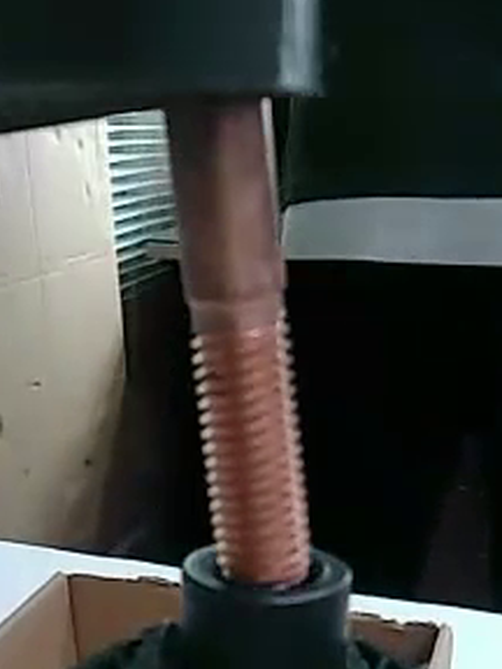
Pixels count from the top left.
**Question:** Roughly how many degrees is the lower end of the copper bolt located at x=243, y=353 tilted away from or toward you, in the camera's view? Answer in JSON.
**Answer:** {"direction": "away", "degrees": 15}

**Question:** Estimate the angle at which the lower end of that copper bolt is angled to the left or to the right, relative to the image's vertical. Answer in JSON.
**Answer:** {"direction": "right", "degrees": 5}

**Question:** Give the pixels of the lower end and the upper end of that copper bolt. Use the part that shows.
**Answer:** x=265, y=587 and x=219, y=102

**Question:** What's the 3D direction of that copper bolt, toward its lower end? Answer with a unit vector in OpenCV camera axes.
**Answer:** (0.09, 0.97, 0.22)

